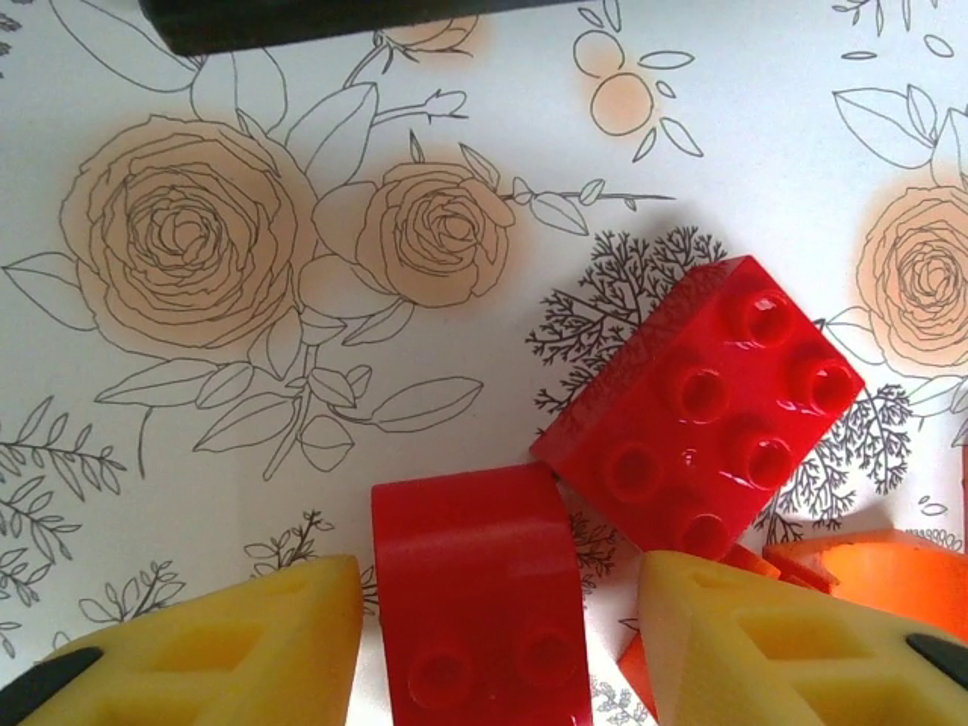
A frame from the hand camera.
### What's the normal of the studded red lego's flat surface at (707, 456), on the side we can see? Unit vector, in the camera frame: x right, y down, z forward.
[0.14, 0.02, -0.99]

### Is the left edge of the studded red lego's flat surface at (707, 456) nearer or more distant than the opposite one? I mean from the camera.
nearer

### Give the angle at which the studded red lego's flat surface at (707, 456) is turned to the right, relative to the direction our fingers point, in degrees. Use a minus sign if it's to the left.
10

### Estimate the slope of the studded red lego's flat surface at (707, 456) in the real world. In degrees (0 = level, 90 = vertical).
2°

